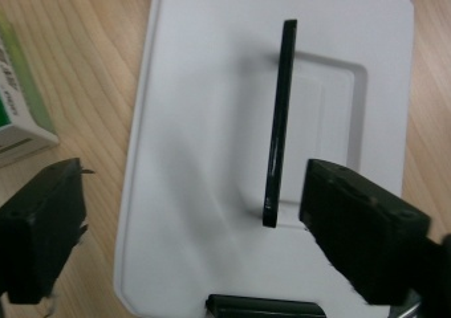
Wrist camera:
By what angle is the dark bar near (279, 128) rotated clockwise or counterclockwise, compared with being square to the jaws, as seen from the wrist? 10° clockwise
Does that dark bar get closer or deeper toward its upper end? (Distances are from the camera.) deeper
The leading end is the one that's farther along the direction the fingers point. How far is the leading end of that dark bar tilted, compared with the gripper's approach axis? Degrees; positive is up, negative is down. 64
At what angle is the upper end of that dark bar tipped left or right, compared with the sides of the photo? 6° right
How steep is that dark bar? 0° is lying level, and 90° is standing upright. 4°
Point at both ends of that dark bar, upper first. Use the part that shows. (291, 20) and (268, 227)
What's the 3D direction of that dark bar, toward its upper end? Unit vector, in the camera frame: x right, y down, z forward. x=0.13, y=-0.98, z=0.17
